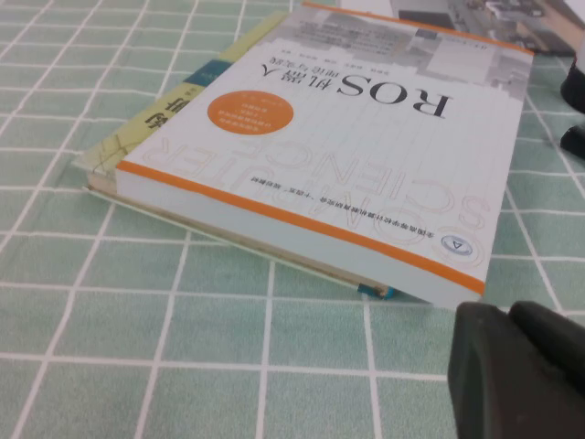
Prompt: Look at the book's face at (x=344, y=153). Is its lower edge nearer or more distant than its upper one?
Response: nearer

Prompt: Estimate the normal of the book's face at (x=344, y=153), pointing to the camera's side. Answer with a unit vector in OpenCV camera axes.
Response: (0.06, -0.74, -0.67)

